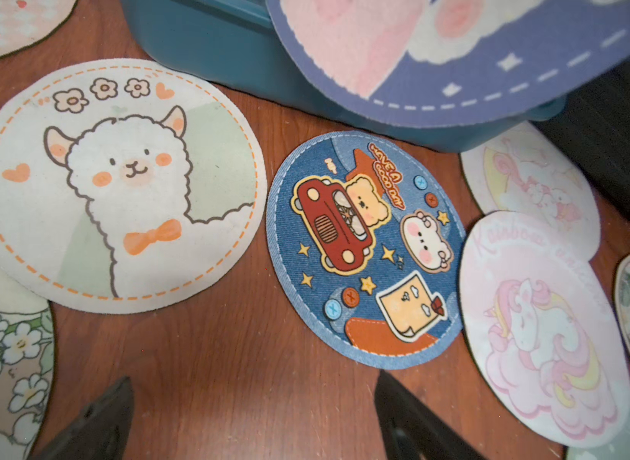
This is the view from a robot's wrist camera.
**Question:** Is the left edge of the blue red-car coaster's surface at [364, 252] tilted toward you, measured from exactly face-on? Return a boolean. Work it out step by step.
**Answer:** Normal (right, down, forward): x=0.44, y=-0.32, z=-0.84
Result: true

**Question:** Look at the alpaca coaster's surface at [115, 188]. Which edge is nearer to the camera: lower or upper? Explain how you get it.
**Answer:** Normal (right, down, forward): x=0.43, y=-0.32, z=-0.85
Result: the lower edge

